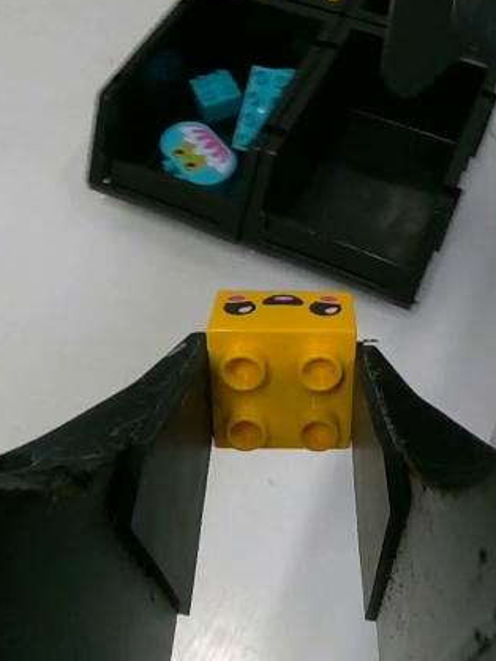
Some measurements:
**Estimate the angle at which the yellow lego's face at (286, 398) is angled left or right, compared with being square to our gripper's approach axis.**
3 degrees right

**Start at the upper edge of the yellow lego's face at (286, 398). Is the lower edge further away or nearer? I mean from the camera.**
further away

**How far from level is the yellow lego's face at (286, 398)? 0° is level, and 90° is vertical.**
50 degrees

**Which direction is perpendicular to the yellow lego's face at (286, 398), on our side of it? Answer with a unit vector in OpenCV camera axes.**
x=-0.04, y=0.42, z=-0.91

